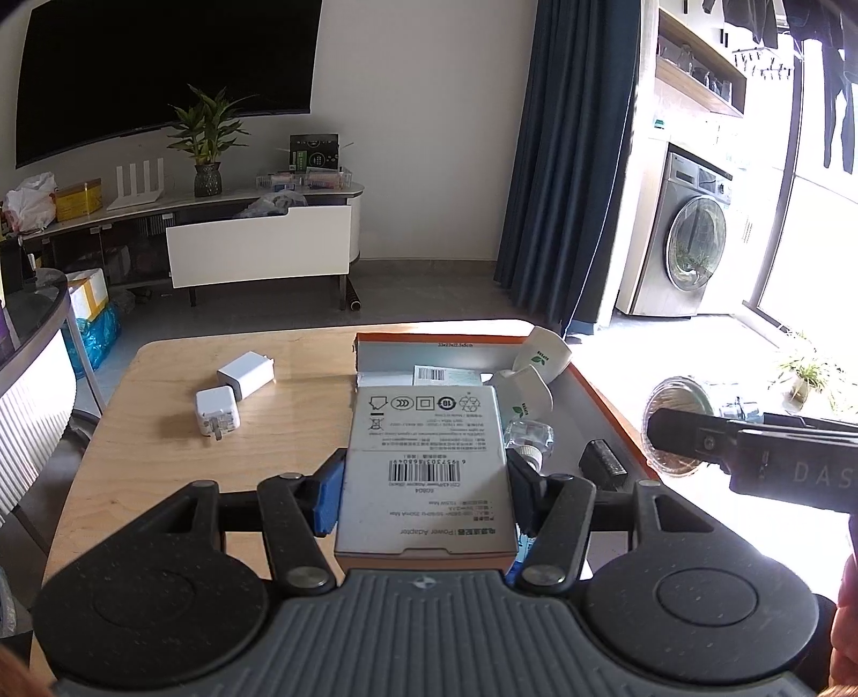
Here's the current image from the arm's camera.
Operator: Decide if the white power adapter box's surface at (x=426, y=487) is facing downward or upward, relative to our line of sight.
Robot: Up
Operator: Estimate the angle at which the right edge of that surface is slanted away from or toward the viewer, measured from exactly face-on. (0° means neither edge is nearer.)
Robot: 0°
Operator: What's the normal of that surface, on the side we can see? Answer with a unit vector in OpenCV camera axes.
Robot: x=0.01, y=-0.78, z=-0.62
